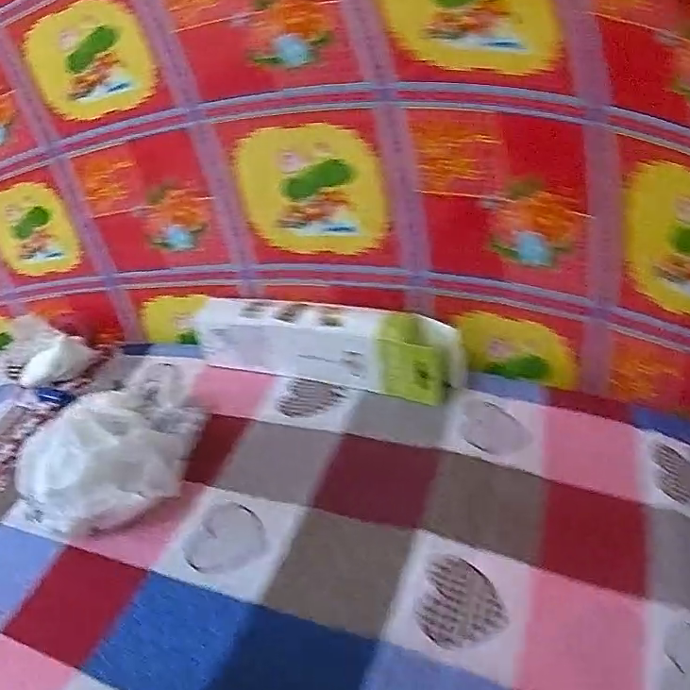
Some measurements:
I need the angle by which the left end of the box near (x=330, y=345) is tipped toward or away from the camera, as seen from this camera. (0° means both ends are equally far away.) 24 deg away from the camera
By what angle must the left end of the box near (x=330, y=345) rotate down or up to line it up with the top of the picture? Turn it 10 deg down
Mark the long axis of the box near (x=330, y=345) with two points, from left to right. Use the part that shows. (x=193, y=328) and (x=465, y=373)
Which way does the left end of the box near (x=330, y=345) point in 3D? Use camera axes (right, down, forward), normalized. (-0.92, -0.12, 0.36)
